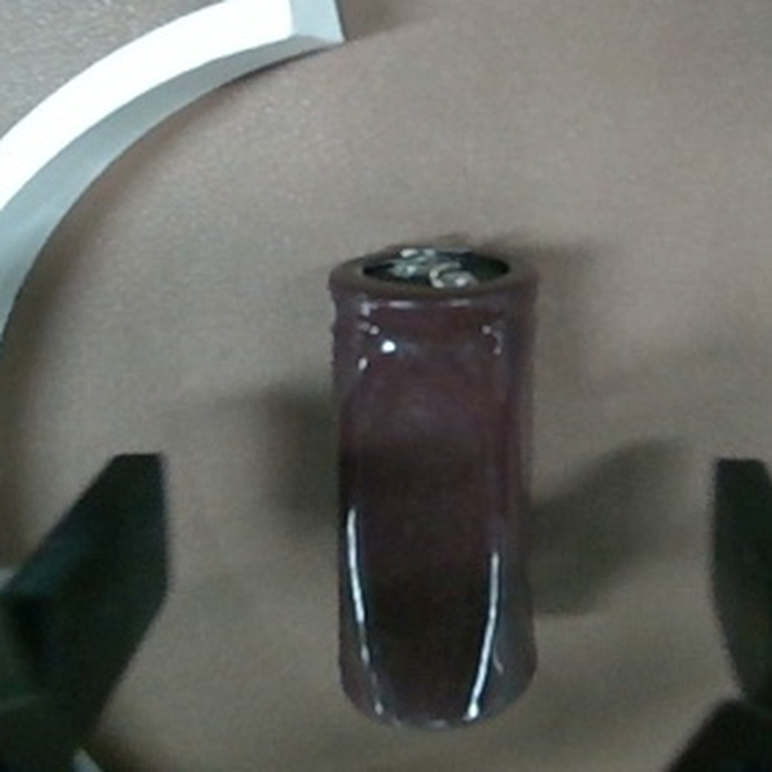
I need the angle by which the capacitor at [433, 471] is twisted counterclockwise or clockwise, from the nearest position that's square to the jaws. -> Clockwise by 1°
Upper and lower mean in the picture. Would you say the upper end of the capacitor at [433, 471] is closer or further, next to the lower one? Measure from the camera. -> Closer
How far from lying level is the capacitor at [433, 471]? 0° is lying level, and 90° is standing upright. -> 2°
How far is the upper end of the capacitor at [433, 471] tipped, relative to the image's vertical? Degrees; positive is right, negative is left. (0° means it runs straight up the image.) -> 0
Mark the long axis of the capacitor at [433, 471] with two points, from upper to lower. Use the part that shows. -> [432, 245] and [433, 726]
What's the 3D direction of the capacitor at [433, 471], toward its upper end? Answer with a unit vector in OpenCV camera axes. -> (-0.02, -0.96, -0.29)
